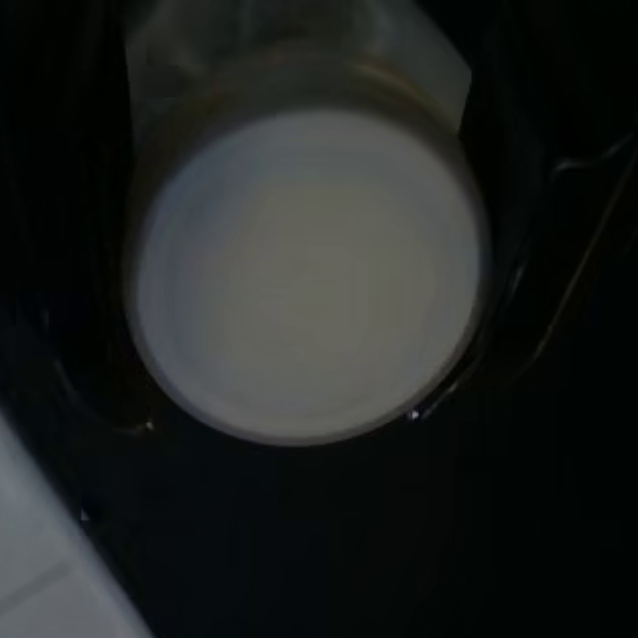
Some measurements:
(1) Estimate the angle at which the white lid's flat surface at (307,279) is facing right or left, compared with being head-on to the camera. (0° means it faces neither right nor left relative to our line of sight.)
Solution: 6° right.
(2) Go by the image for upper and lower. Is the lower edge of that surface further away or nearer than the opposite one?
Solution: Further away.
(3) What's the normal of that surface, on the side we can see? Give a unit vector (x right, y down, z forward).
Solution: x=0.12, y=0.26, z=-0.96
